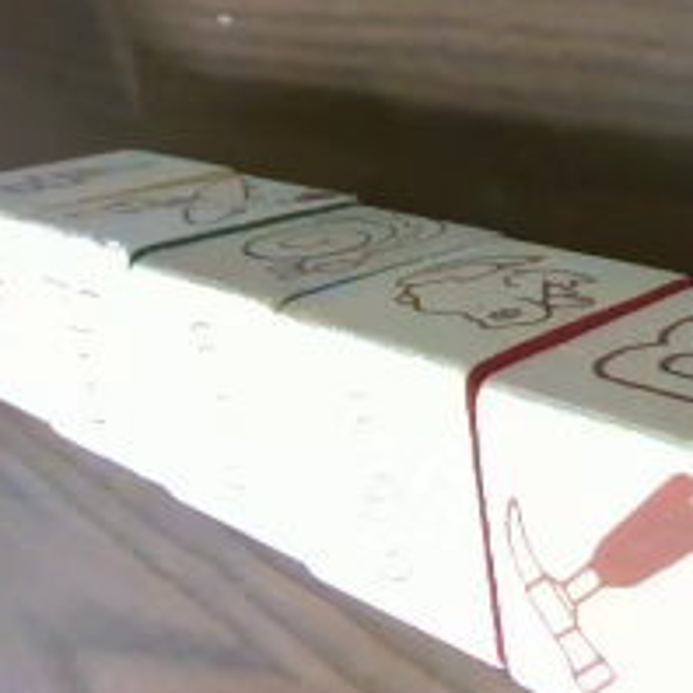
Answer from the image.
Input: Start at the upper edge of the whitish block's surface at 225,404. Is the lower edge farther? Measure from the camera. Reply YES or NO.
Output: YES
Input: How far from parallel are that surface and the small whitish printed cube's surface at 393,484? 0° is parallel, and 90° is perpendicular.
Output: 1 degree
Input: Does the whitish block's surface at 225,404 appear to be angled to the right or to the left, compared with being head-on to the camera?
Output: left
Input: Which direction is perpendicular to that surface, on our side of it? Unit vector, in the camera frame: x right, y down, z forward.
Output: (-0.83, 0.27, -0.48)
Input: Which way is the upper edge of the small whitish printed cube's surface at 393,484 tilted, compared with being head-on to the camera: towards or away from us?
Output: towards
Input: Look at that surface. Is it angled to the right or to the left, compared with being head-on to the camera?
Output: left
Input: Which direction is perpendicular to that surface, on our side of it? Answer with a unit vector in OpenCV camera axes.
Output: (-0.83, 0.28, -0.48)
